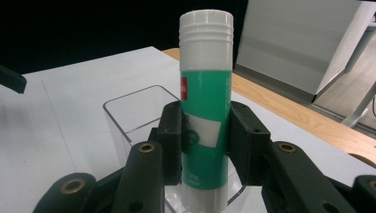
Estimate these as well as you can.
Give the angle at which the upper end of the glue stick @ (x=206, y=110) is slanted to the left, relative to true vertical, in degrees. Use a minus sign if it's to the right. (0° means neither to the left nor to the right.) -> 5
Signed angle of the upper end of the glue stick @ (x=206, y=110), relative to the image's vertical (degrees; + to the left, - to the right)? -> -2
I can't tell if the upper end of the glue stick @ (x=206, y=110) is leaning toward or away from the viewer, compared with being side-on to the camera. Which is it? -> Toward.
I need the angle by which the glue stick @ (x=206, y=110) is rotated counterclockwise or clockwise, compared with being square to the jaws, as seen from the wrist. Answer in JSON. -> {"direction": "CW", "degrees": 1}
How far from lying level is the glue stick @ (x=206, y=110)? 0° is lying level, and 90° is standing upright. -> 61 deg.
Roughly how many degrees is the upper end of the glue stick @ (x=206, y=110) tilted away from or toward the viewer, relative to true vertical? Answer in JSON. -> {"direction": "away", "degrees": 29}
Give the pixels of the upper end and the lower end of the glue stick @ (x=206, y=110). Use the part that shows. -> (x=209, y=9) and (x=203, y=212)
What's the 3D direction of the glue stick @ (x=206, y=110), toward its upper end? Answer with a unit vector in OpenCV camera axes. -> x=0.02, y=-0.99, z=-0.12
